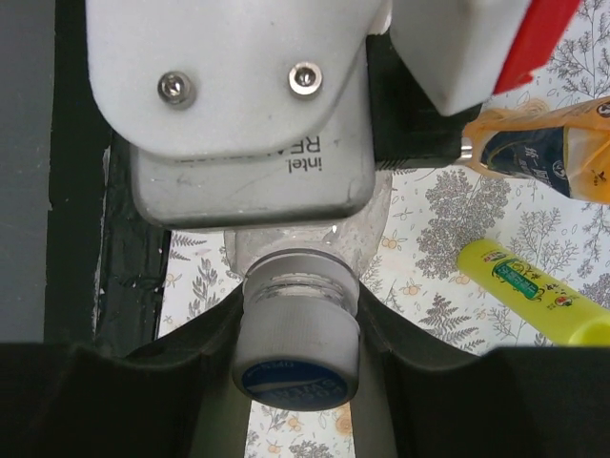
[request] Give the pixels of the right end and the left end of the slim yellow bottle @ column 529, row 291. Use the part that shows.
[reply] column 607, row 347 and column 465, row 246
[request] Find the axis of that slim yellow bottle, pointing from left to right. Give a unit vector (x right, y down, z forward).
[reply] [0.06, 0.29, -0.96]
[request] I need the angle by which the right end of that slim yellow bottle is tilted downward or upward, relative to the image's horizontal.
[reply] Down by 36°.
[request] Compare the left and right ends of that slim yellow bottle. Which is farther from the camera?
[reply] Left.
